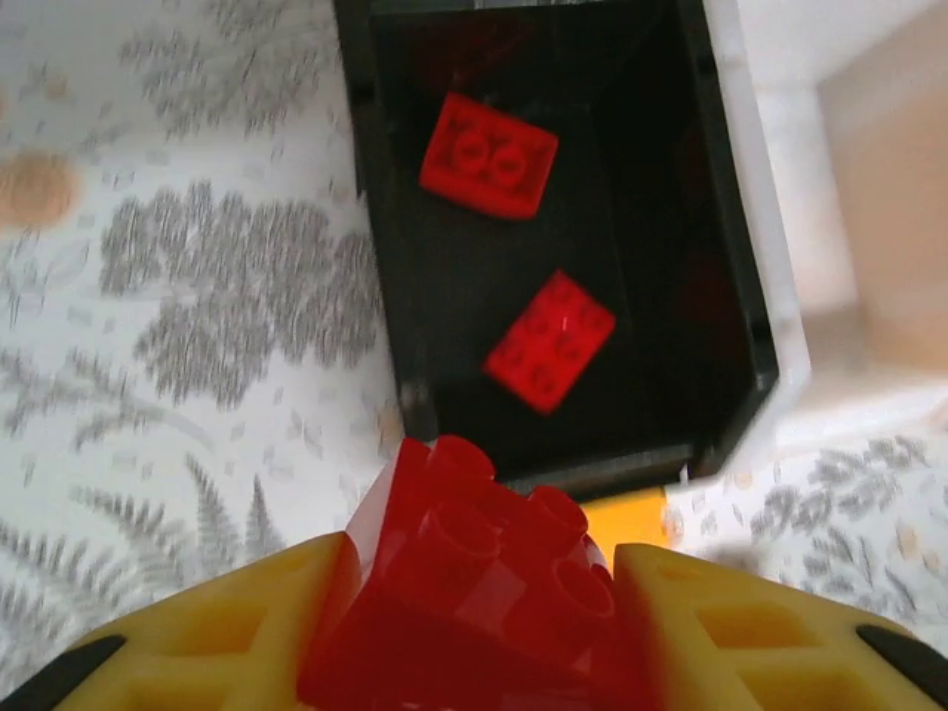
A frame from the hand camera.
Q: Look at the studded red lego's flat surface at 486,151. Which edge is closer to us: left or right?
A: the left edge
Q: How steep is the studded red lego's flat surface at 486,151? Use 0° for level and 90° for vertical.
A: 7 degrees
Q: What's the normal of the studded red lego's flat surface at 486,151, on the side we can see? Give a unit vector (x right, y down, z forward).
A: x=0.17, y=0.11, z=-0.98
